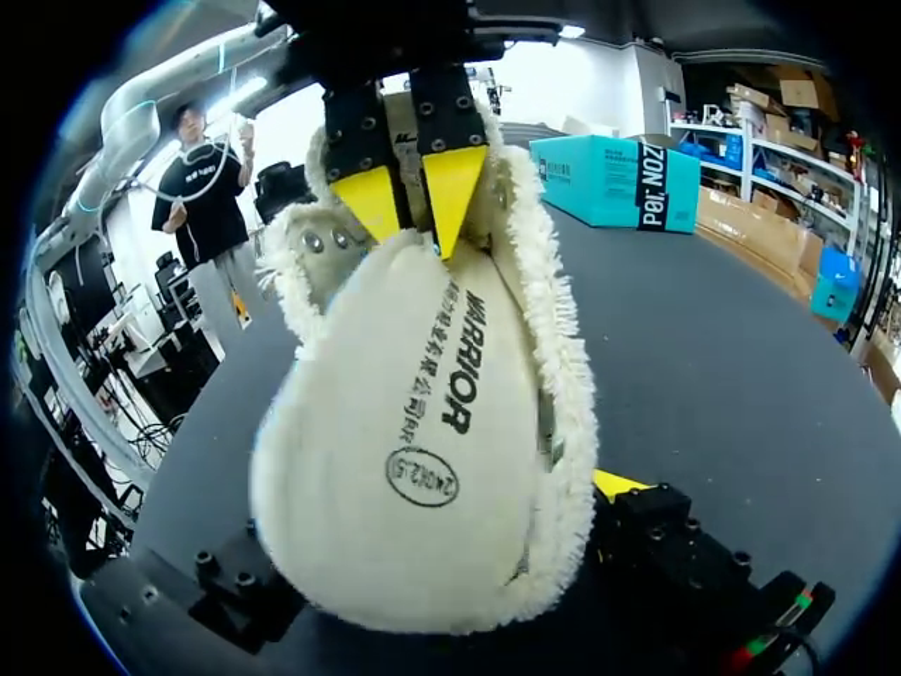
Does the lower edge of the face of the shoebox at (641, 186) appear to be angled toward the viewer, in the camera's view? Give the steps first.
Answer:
Normal (right, down, forward): (0.02, 0.59, -0.81)
Result: no
